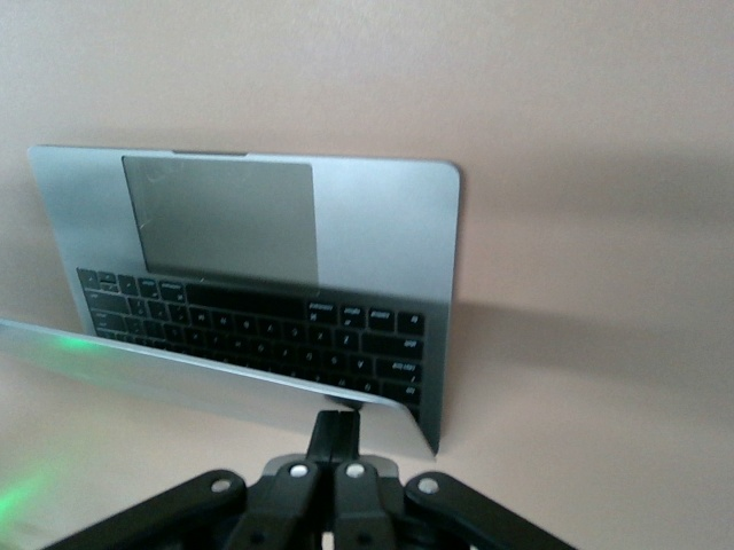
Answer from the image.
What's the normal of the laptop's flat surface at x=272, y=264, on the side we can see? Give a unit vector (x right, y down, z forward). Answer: (-0.29, 0.39, -0.88)
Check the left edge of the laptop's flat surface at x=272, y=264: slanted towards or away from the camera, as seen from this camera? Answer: Away from the camera
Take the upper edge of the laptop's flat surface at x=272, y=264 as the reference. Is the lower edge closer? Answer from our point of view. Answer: No
